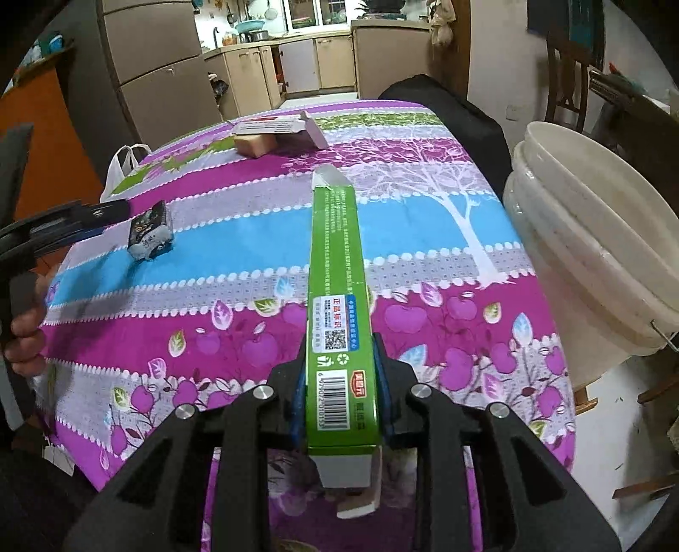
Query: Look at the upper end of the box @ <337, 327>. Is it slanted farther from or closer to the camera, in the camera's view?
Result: farther from the camera
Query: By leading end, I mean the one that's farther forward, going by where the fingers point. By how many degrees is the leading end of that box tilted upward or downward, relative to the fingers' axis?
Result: upward by 39 deg
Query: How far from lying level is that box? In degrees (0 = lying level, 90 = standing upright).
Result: 0 deg
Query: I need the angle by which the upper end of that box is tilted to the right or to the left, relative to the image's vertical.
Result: to the left by 2 deg
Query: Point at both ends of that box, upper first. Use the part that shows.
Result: <331, 165> and <345, 488>
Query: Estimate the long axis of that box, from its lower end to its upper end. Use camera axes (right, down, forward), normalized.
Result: [-0.04, -0.79, 0.61]
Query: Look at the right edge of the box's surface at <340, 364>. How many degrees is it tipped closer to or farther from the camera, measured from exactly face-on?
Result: closer to the camera by 3 deg
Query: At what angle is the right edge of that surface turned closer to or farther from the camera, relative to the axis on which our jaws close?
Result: closer to the camera by 3 deg
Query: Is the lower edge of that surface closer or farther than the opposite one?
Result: closer
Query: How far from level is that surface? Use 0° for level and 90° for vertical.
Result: 3 deg
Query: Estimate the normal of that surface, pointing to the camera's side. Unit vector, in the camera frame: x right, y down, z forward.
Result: [-0.05, -0.62, -0.79]
